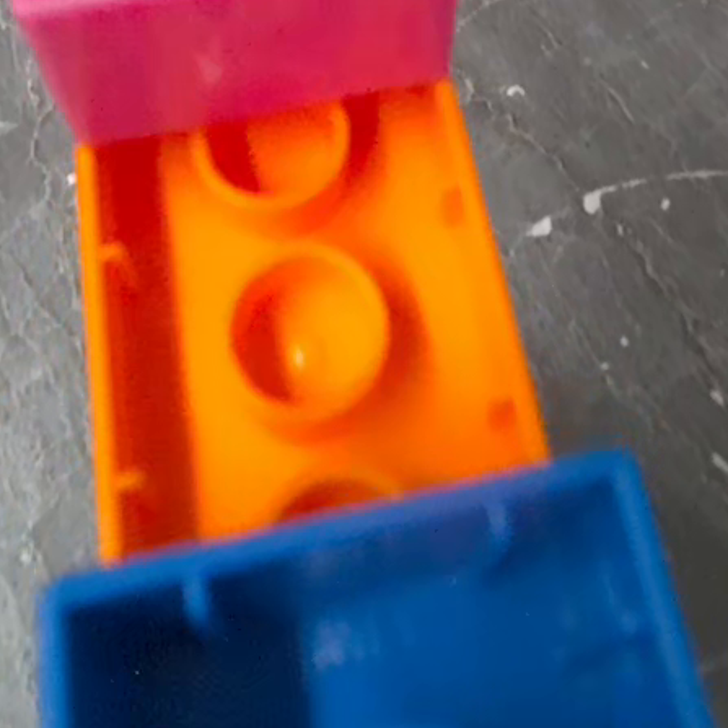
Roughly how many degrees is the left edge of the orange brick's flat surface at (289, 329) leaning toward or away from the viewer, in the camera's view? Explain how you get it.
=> Normal (right, down, forward): [-0.01, -0.21, -0.98]
Result: Away from the viewer by 4 degrees.
